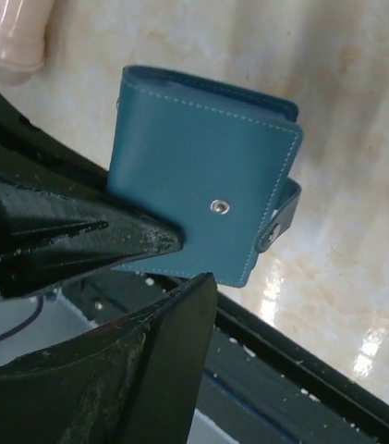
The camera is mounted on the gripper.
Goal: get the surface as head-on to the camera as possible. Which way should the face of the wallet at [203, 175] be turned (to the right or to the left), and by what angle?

turn it 7° right

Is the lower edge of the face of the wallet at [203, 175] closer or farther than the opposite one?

farther

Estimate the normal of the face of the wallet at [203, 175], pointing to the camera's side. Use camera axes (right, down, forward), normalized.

[-0.11, 0.60, -0.79]

